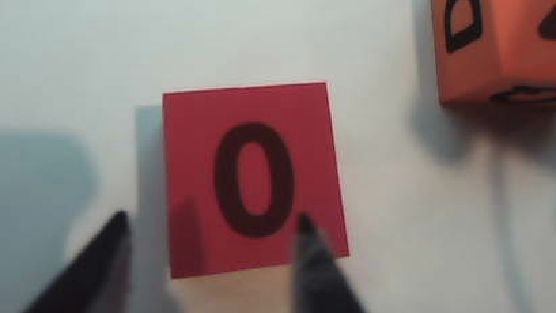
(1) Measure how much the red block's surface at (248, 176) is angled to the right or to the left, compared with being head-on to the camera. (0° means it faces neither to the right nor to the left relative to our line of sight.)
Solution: 6° right
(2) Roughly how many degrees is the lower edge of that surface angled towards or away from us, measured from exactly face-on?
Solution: 4° towards
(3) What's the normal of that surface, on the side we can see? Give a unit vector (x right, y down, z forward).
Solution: [0.15, -0.10, -0.98]
